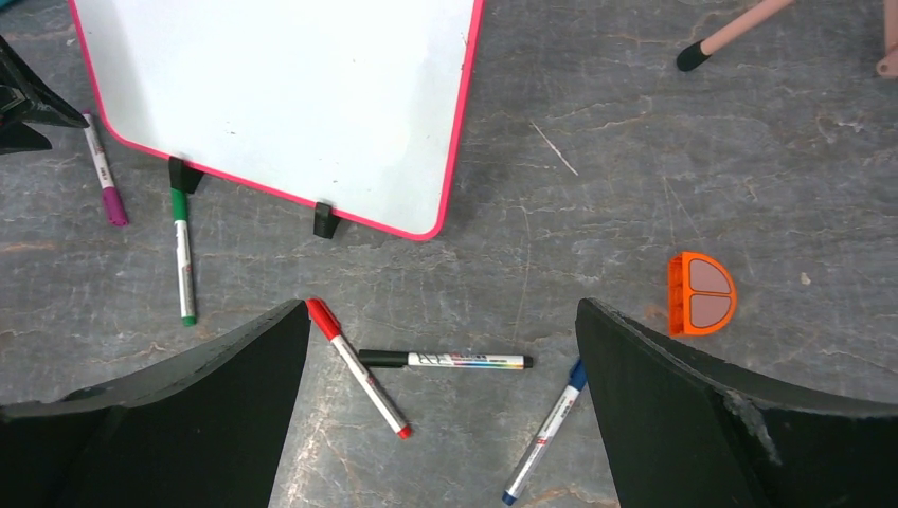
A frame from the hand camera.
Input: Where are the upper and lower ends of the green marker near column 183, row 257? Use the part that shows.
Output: column 179, row 188 and column 188, row 325
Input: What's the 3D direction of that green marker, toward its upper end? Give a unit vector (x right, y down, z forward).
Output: (-0.22, -0.94, 0.27)
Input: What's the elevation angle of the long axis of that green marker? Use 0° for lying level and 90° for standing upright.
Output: 0 deg
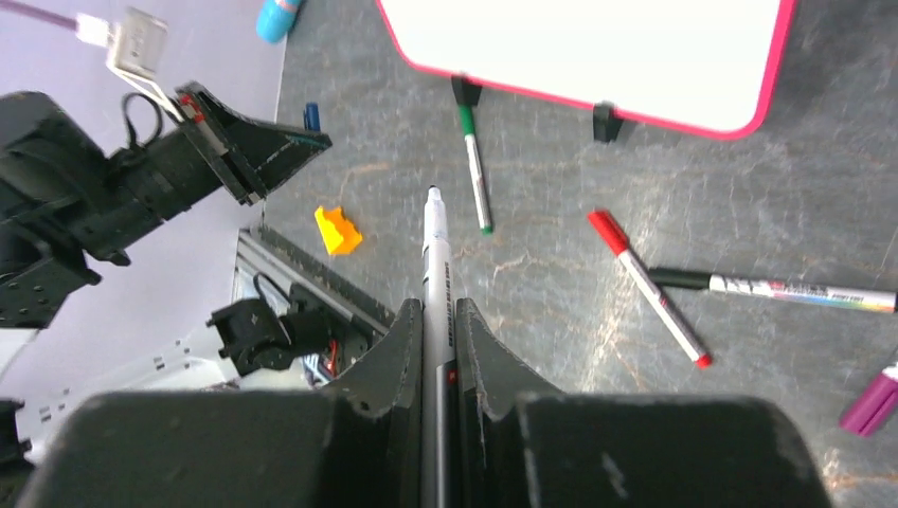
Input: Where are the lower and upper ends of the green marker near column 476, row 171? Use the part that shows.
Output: column 487, row 234 and column 464, row 104
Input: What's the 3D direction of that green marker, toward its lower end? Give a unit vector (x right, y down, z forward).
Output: (0.17, 0.98, -0.07)
